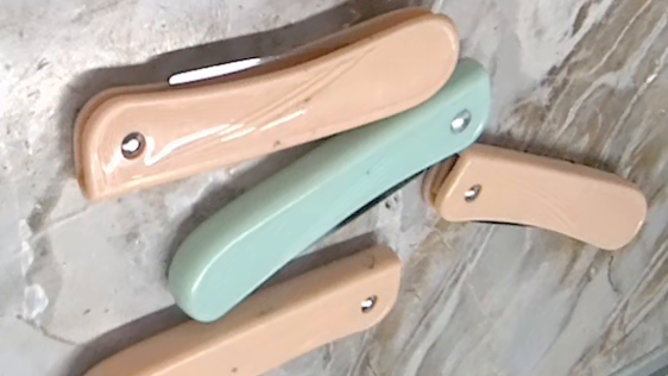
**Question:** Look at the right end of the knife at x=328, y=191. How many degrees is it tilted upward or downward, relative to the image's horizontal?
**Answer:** 32° up.

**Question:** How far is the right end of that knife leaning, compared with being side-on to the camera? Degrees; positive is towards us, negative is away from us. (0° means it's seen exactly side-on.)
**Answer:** -23

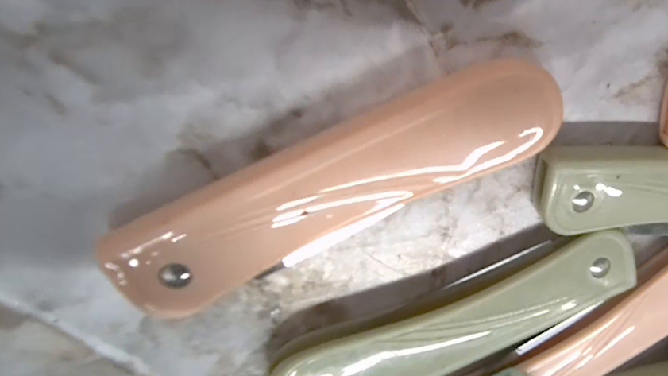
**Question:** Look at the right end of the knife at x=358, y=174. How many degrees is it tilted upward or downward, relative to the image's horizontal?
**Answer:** 25° up.

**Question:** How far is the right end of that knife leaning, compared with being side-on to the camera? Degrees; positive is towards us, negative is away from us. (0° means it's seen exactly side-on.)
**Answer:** 10

